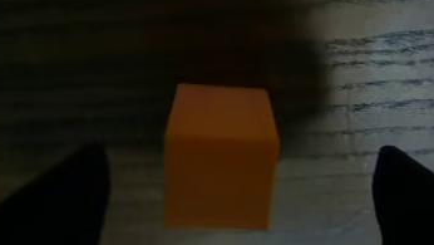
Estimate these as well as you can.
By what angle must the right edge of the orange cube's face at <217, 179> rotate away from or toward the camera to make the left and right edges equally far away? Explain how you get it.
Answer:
Normal (right, down, forward): x=-0.05, y=0.44, z=-0.90
Result: turn it 3 degrees away from the camera
